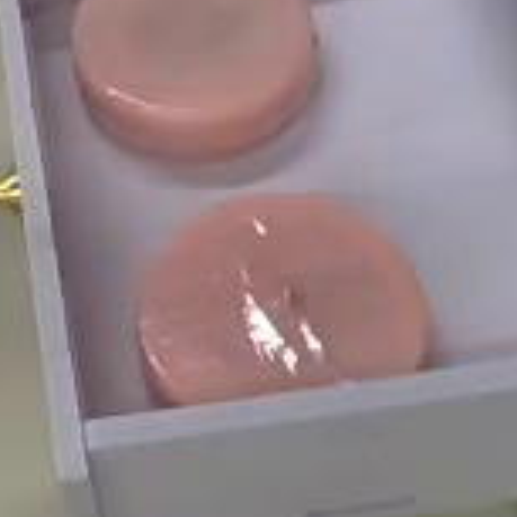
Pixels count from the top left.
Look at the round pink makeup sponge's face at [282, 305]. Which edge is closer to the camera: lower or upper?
Lower.
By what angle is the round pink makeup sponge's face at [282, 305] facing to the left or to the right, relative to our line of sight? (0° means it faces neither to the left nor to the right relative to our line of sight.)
Right by 6°.
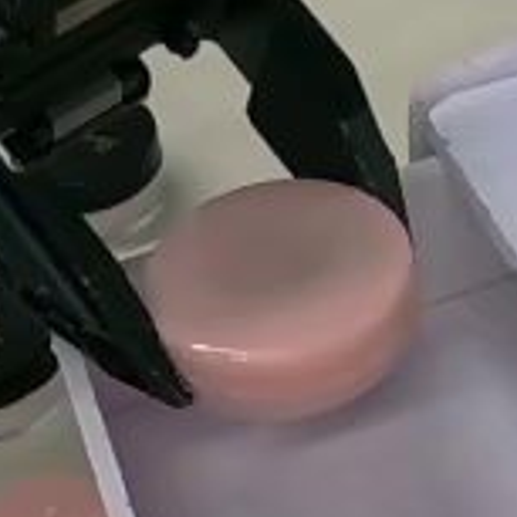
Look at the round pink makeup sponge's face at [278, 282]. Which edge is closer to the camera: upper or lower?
Lower.
